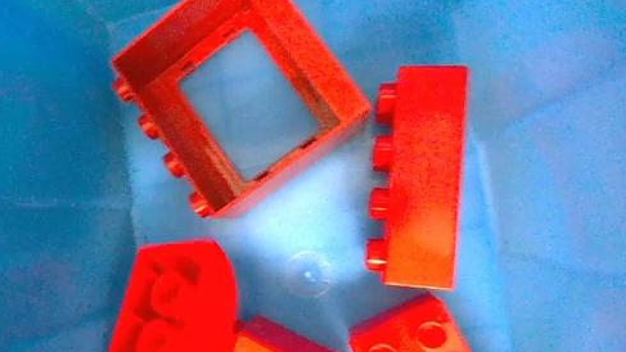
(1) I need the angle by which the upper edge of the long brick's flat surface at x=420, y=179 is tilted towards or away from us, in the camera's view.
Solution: 4° away from us.
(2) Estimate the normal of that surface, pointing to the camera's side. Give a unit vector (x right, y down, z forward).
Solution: [-0.12, -0.08, -0.99]
